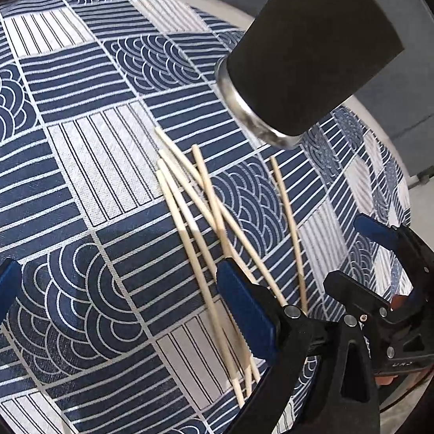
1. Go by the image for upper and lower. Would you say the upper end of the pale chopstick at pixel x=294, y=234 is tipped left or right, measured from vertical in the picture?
left
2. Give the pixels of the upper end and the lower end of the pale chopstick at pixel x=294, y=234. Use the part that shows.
x=271, y=156 and x=304, y=314
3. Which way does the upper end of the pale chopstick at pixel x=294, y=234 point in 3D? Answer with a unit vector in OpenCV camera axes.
(-0.25, -0.96, 0.09)
